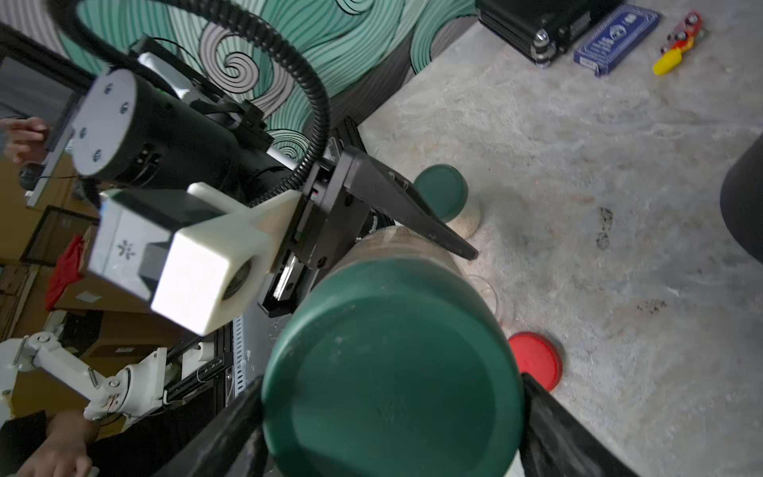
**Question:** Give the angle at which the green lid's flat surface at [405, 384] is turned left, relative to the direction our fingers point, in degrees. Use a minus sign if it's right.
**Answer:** 0

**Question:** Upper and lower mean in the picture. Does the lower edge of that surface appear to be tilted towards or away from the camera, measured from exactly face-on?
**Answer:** away

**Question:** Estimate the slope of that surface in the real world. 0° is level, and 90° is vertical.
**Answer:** 40 degrees

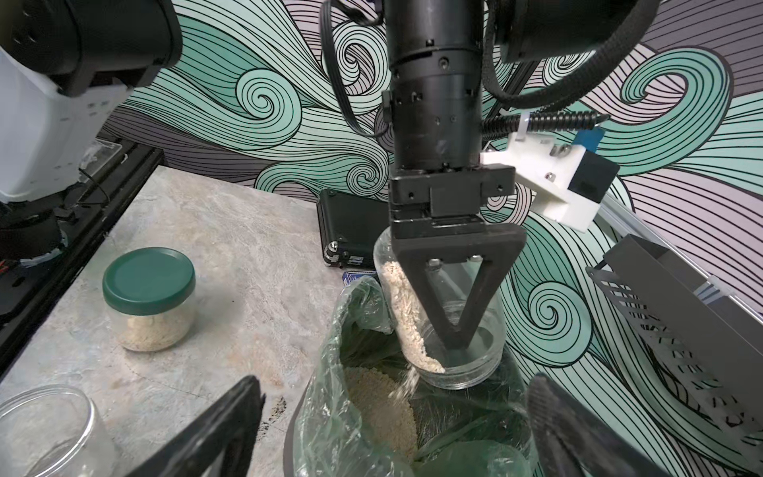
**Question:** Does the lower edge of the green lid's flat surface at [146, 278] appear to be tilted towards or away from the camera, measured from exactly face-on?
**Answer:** towards

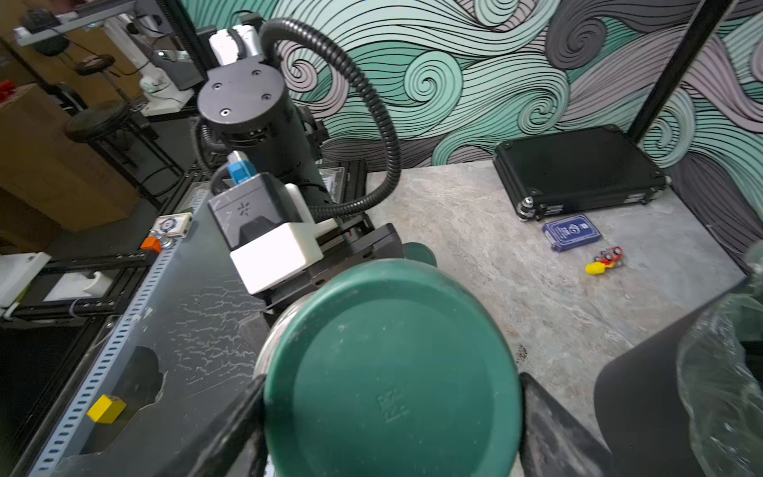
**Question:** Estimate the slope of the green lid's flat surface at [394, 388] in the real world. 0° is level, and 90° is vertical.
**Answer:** 38 degrees

